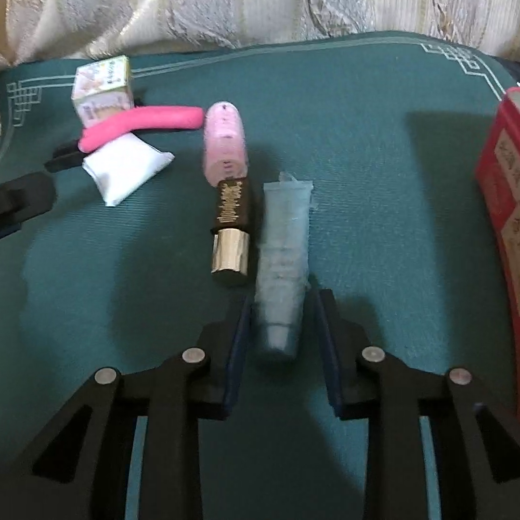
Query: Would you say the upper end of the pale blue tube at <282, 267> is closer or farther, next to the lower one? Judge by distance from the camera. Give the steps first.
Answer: Ends: upper <286, 173>; lower <278, 361>
Axis, lower to upper (right, down, forward): x=0.08, y=-0.87, z=0.49
Result: farther
